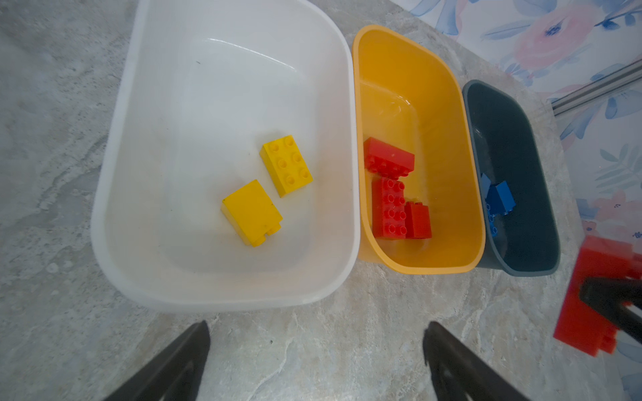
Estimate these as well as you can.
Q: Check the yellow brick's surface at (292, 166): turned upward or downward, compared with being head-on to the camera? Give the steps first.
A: Normal (right, down, forward): x=0.39, y=-0.22, z=-0.90
Result: up
